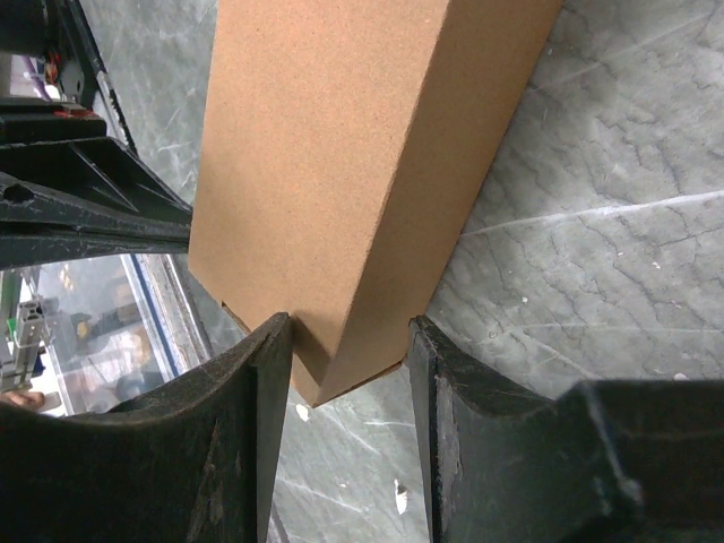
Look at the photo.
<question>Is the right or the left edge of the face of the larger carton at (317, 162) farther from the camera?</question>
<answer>the left edge</answer>
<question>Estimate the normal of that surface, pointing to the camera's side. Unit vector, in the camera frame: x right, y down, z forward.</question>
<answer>x=-0.68, y=0.19, z=-0.71</answer>
